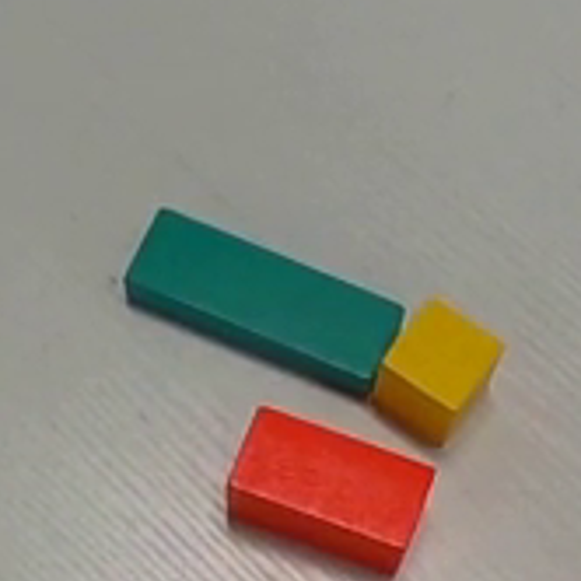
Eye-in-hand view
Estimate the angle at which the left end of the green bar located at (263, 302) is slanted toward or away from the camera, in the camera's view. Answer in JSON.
{"direction": "away", "degrees": 11}
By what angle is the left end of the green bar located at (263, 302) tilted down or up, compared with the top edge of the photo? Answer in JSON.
{"direction": "up", "degrees": 23}
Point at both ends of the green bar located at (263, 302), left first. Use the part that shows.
(136, 247) and (388, 355)
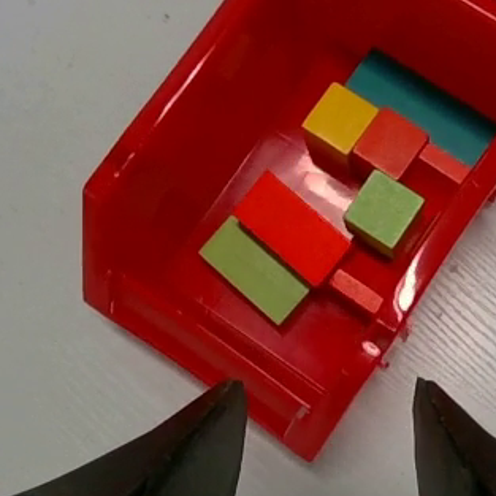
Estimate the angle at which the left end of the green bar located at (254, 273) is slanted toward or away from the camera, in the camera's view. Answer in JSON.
{"direction": "away", "degrees": 14}
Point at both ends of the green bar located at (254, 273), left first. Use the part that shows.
(211, 236) and (295, 309)
